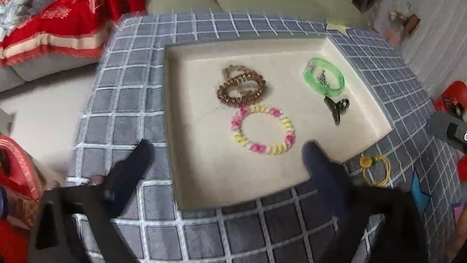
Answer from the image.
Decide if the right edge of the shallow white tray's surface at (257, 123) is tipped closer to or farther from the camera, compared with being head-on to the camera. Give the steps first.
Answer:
Normal (right, down, forward): (0.11, -0.45, -0.89)
Result: Farther.
